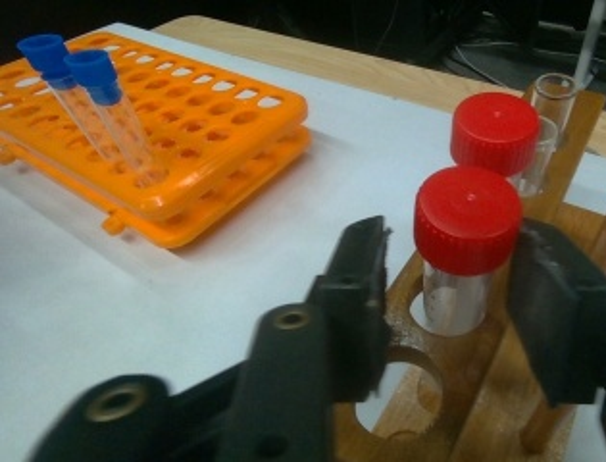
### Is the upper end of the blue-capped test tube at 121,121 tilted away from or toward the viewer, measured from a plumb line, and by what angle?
2 degrees toward

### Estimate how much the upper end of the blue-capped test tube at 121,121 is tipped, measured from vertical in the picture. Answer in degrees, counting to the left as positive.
28

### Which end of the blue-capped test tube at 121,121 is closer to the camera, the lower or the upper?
Upper

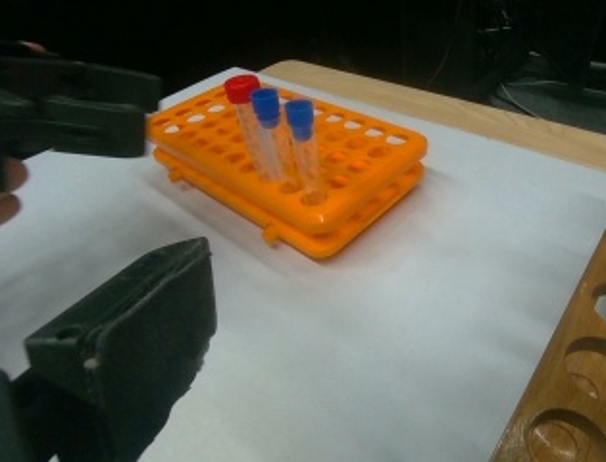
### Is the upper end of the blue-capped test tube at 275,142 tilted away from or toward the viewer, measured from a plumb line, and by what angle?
15 degrees toward

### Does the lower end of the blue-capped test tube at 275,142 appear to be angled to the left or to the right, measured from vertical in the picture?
Right

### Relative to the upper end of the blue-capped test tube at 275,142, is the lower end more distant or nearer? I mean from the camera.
More distant

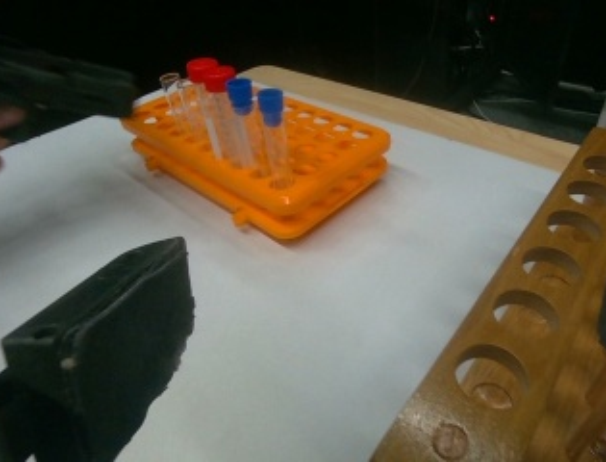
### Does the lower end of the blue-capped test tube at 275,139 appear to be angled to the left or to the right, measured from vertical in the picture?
Right

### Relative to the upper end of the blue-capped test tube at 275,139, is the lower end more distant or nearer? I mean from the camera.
More distant

